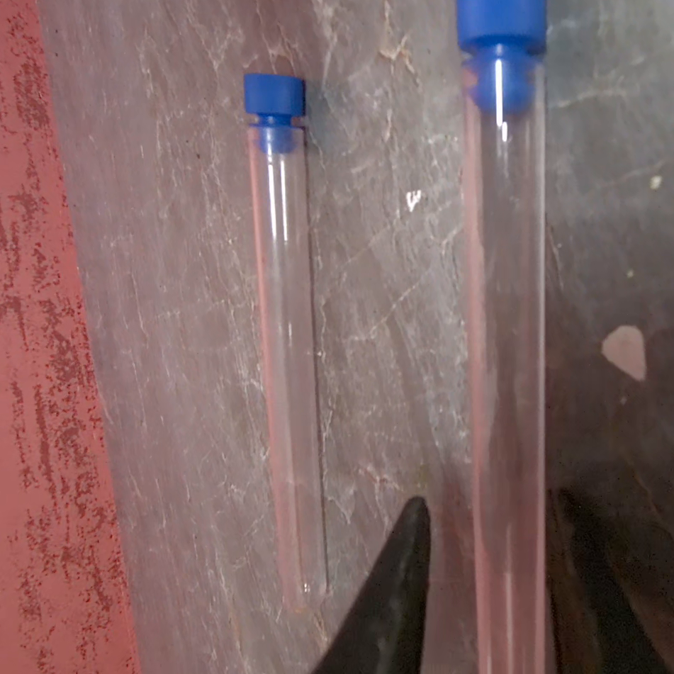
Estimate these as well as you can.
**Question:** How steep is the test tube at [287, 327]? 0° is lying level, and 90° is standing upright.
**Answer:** 2 degrees

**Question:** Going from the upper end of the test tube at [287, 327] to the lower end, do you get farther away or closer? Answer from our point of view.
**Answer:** farther away

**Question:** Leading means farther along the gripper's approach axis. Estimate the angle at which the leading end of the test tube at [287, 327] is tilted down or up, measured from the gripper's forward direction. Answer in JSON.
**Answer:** {"direction": "up", "degrees": 75}

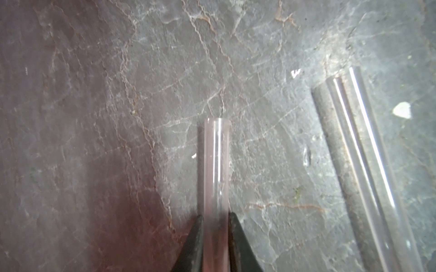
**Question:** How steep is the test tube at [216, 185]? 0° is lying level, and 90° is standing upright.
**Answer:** 2 degrees

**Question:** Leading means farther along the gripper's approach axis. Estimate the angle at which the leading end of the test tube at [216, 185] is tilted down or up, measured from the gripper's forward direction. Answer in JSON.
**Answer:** {"direction": "up", "degrees": 60}

